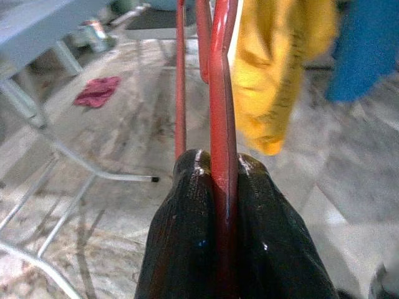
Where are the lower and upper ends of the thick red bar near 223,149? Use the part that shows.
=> 230,298 and 215,0
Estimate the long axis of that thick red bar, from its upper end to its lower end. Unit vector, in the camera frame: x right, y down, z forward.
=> x=0.00, y=0.88, z=-0.48
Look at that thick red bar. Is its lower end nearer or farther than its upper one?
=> Nearer.
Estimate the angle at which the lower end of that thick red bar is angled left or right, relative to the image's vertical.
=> Right by 3 degrees.
